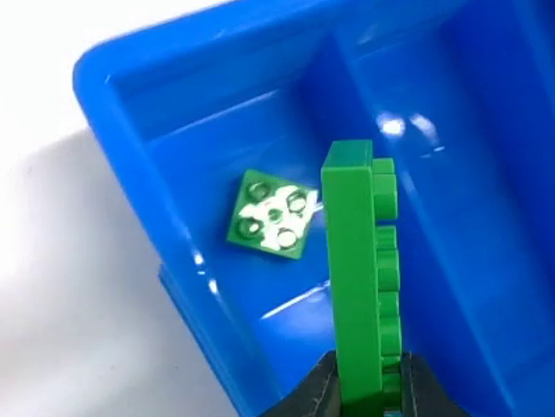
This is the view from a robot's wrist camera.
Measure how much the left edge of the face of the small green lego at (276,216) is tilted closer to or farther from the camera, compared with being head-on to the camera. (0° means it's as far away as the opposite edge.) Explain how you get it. Normal (right, down, forward): [0.13, -0.10, -0.99]
Result: 8° closer to the camera.
